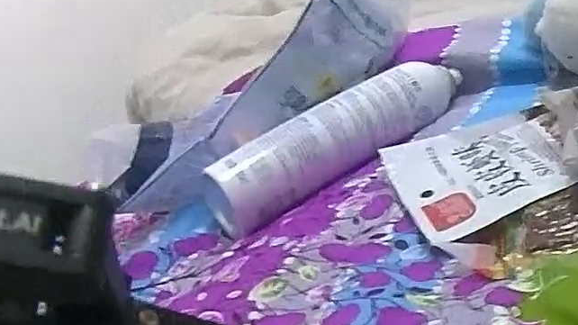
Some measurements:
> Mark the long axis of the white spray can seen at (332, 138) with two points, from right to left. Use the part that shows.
(457, 72) and (212, 214)
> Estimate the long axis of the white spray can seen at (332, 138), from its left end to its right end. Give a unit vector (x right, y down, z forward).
x=0.80, y=-0.46, z=0.39
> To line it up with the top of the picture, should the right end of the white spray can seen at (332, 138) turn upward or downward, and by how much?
Turn it down by 30 degrees
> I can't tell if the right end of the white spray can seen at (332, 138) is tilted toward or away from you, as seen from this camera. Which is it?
Away
